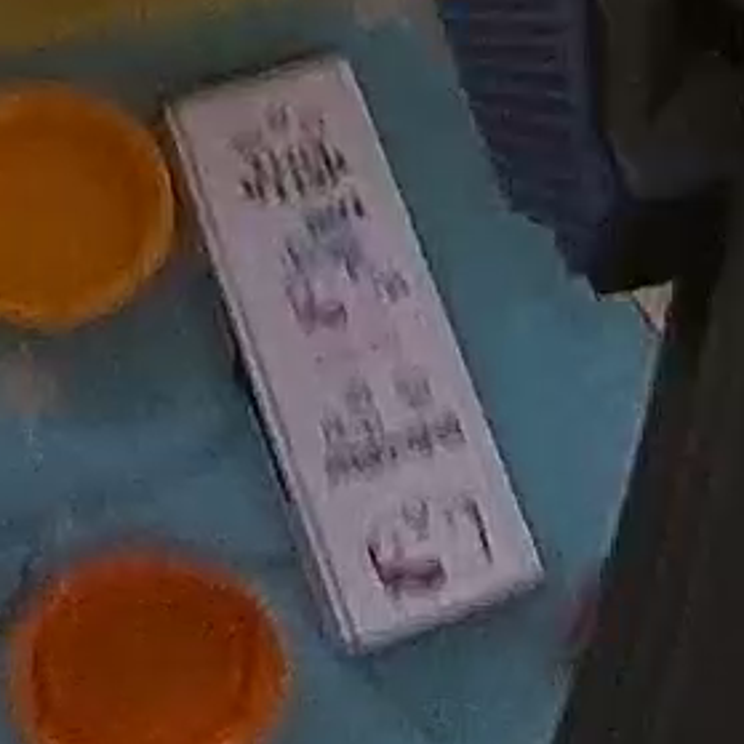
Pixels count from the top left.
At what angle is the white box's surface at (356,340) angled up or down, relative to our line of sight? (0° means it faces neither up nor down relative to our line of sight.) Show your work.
Normal (right, down, forward): [0.23, -0.13, -0.97]
Result: Up by 9°.

